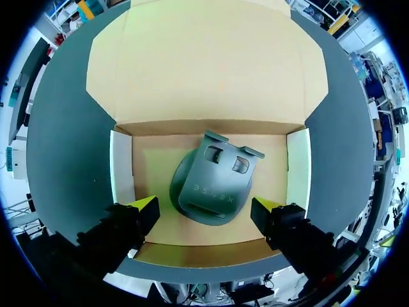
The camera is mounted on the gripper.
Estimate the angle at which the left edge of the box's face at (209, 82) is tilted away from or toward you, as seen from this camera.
5 degrees toward me

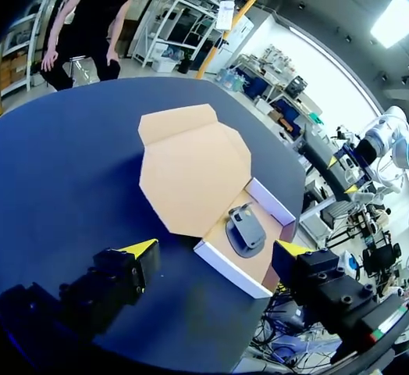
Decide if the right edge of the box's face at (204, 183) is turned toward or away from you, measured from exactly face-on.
away from me

